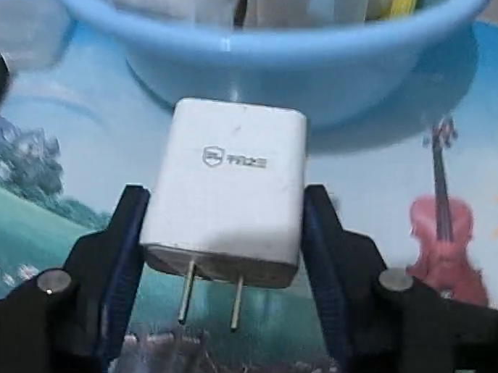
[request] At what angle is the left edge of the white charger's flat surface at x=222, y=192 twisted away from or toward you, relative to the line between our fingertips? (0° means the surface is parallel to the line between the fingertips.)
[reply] 0°
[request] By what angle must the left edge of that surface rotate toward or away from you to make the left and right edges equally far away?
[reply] 0°
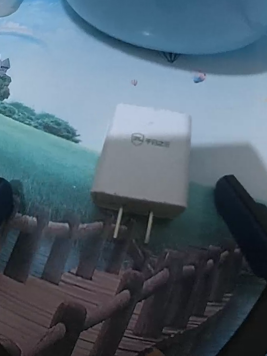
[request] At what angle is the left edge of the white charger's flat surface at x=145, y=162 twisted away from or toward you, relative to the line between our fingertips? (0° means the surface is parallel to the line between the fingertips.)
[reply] 1° away
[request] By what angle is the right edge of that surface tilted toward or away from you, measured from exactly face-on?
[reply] 6° away
